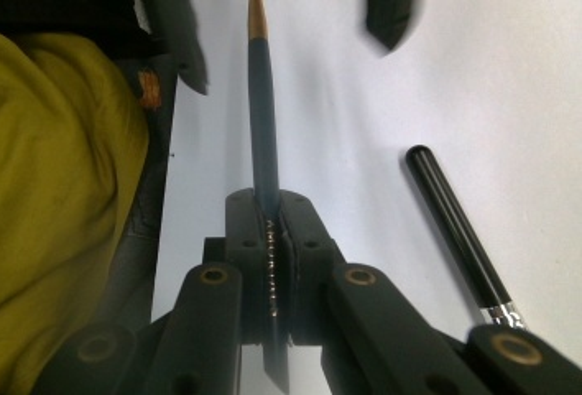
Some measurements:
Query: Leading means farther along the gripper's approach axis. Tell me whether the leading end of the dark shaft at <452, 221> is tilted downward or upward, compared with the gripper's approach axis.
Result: Up.
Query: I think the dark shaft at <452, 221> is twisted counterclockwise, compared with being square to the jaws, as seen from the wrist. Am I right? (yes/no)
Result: Yes.
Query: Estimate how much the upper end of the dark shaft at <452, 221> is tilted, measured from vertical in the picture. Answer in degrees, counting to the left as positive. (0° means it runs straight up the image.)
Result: 27
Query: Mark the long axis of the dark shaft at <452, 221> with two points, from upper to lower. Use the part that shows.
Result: <413, 147> and <495, 305>
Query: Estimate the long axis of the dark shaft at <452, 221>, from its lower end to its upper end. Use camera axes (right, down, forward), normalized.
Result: [-0.34, -0.91, 0.24]
